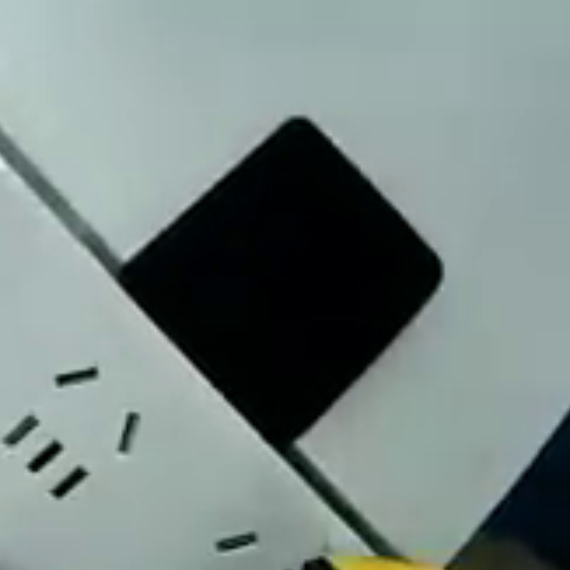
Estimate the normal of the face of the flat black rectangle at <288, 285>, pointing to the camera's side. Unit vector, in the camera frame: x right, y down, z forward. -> x=0.27, y=-0.16, z=-0.95
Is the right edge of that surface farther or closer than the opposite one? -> Farther
